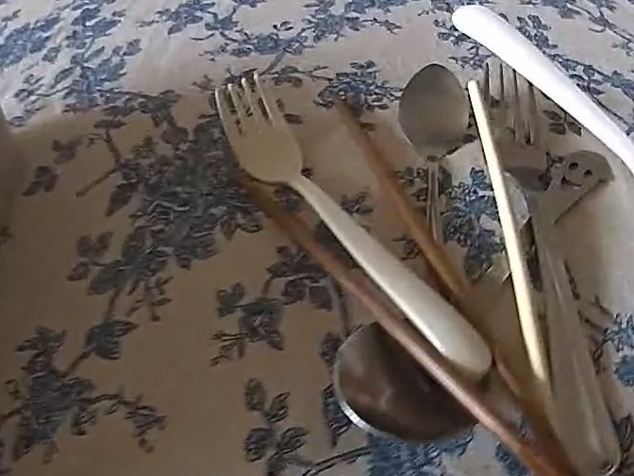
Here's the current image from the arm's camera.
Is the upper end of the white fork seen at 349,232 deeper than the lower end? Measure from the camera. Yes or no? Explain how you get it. Ends: upper 212,93; lower 487,373
Axis, lower to upper (right, down, forward): [-0.51, -0.56, 0.65]
Result: yes
